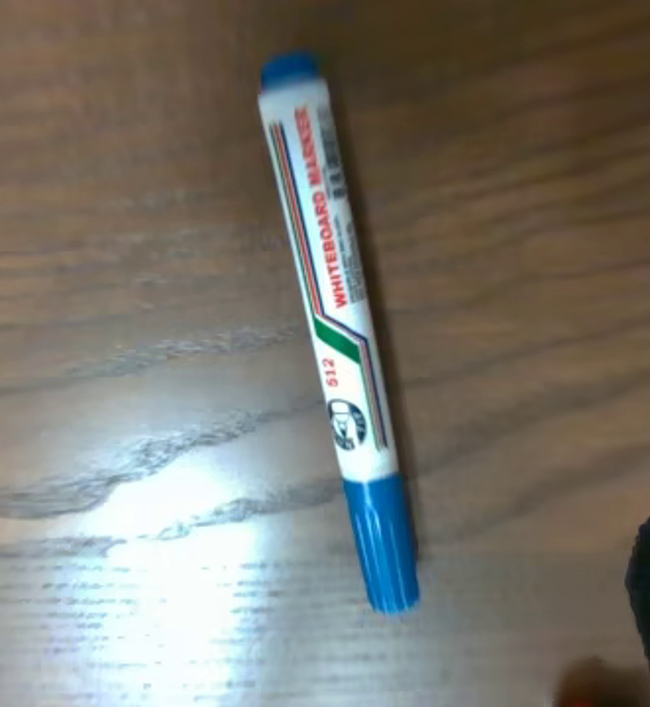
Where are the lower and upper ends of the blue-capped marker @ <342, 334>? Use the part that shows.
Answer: <401, 611> and <283, 55>
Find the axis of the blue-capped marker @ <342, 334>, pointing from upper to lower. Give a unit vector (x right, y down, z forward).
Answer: [0.21, 0.95, 0.24]
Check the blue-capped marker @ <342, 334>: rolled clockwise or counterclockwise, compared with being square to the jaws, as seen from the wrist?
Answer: counterclockwise
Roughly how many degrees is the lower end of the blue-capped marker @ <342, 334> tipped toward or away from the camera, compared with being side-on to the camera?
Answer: 15 deg away from the camera
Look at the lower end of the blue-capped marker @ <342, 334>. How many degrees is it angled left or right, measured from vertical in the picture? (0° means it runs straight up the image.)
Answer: 12 deg right
